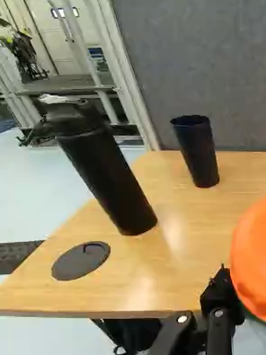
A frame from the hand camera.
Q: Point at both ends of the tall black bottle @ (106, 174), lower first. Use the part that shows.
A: (144, 231) and (62, 102)
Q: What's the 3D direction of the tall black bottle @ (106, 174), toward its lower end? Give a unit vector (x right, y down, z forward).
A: [0.37, 0.84, 0.40]
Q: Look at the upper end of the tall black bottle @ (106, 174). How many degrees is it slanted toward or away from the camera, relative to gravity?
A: 0°
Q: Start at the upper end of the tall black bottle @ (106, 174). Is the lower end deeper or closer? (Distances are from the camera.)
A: deeper
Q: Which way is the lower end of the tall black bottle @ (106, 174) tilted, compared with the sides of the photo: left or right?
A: right
